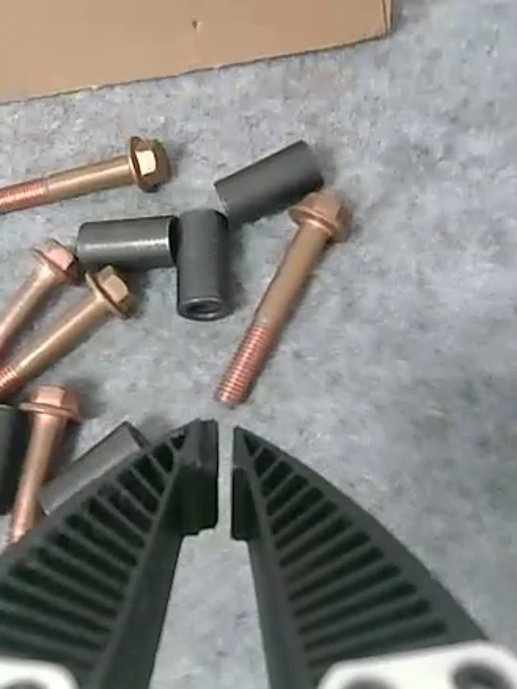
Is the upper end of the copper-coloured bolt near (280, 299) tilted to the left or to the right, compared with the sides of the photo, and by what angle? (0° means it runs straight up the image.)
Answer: 27° right
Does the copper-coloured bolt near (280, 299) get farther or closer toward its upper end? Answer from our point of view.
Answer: Farther
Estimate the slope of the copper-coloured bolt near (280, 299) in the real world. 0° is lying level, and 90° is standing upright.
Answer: 5°
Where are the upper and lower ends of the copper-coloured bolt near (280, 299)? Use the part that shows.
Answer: (334, 192) and (227, 405)
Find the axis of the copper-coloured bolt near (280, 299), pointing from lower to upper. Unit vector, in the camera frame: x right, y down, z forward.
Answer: [0.45, -0.89, 0.12]
